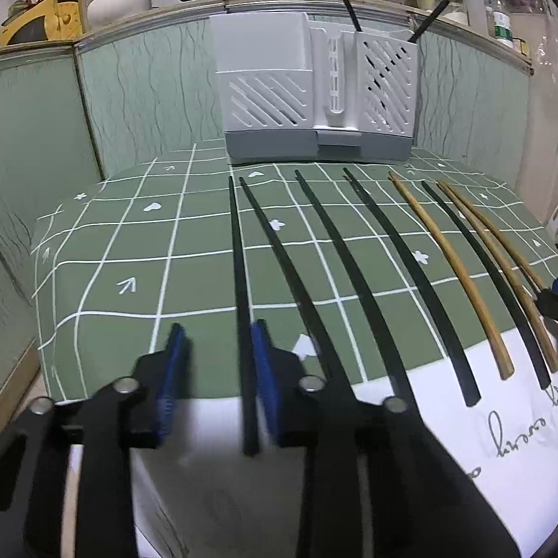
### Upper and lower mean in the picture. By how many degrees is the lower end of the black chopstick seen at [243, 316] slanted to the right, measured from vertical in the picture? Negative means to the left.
4

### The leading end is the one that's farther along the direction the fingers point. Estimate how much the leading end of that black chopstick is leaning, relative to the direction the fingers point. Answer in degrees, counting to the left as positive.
-1

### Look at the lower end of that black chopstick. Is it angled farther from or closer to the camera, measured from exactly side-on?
Closer to the camera.

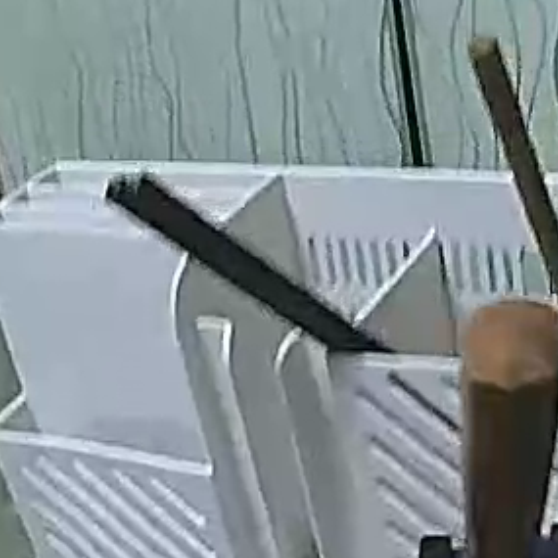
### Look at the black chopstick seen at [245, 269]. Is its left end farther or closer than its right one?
Closer.

